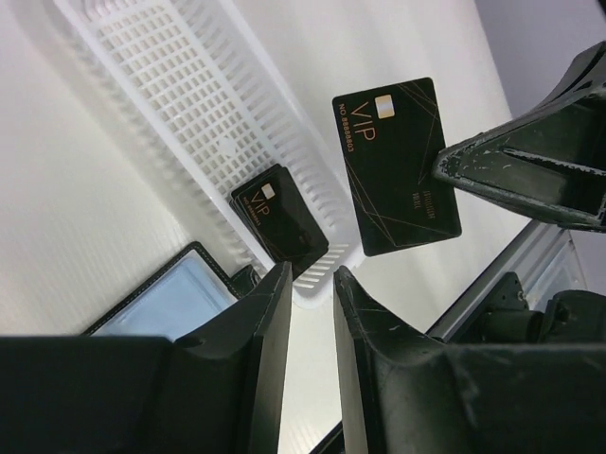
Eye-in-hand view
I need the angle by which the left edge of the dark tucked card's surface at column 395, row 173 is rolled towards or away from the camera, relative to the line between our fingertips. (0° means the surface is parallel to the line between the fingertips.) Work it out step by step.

Normal (right, down, forward): x=-0.03, y=0.03, z=-1.00
Line between the fingertips: x=1.00, y=0.00, z=-0.03
Result: 0 deg

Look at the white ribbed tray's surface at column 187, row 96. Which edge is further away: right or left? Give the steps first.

Normal (right, down, forward): x=0.55, y=-0.09, z=-0.83
Result: the right edge

